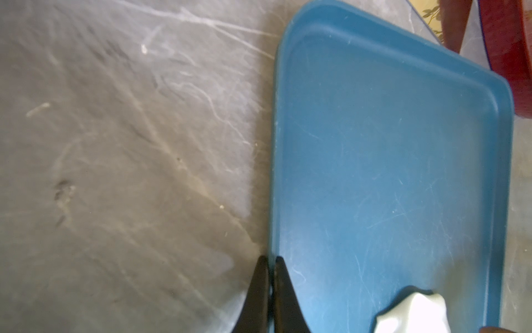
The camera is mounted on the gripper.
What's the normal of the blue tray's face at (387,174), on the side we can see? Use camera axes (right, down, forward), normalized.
(0.37, 0.04, -0.93)

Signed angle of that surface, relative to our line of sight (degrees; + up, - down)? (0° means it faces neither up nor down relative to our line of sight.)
-6

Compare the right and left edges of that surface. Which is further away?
The right edge

